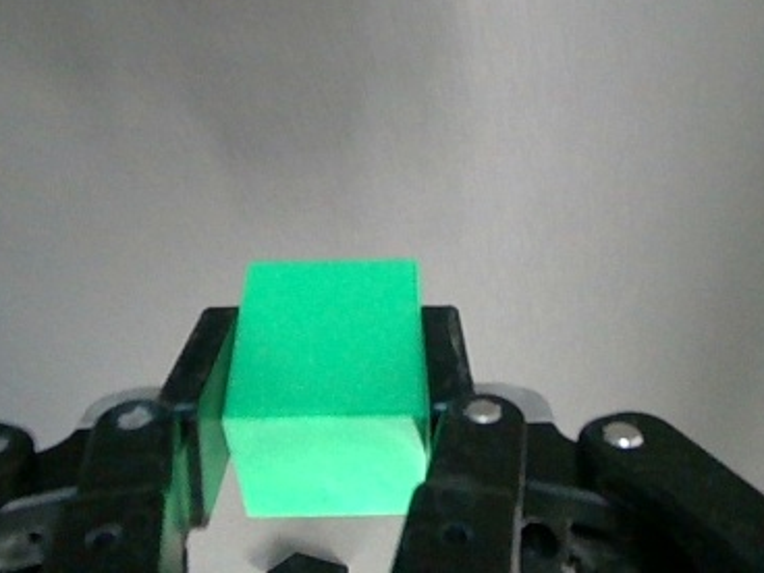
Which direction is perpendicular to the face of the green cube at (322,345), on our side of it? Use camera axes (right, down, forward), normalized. (-0.01, -0.68, -0.73)
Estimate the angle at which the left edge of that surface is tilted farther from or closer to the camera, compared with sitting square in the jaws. 1° closer to the camera
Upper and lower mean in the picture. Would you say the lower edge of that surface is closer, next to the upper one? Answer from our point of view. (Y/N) Y
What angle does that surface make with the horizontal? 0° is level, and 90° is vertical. 86°
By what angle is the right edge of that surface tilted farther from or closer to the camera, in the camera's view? 4° closer to the camera
